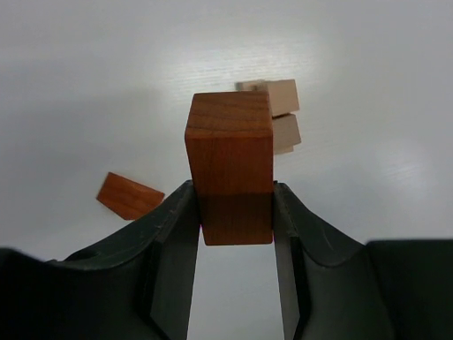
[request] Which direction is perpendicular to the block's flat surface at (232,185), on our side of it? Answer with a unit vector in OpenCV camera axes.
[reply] [-0.05, 0.65, -0.75]
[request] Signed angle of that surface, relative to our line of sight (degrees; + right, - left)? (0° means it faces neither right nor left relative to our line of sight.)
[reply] -3
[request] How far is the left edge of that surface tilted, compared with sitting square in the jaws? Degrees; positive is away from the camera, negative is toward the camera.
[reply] 0
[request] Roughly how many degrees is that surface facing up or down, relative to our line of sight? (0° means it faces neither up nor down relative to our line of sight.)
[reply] down by 43°
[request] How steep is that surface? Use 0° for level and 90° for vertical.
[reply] 32°
